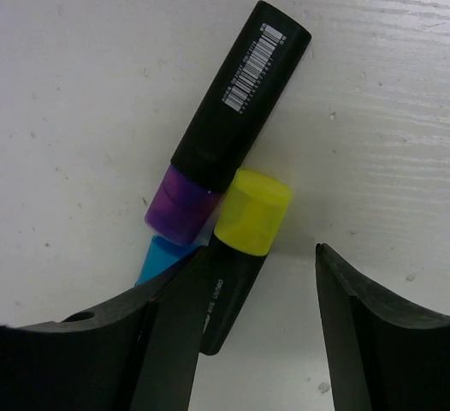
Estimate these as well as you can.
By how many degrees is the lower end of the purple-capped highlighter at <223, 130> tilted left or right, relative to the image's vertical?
Left by 29 degrees.

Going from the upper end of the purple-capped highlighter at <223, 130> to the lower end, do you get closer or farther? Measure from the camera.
Farther.

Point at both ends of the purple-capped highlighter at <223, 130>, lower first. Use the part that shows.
<165, 237> and <287, 15>

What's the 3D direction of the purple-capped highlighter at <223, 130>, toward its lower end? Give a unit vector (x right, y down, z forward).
x=-0.47, y=0.78, z=0.42

